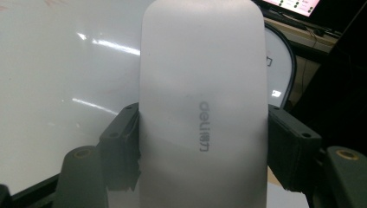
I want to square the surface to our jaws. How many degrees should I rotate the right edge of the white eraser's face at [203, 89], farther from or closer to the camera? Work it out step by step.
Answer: Normal (right, down, forward): x=-0.03, y=-0.07, z=-1.00
Line between the fingertips: x=1.00, y=0.01, z=0.01
Result: turn it 2 degrees farther from the camera
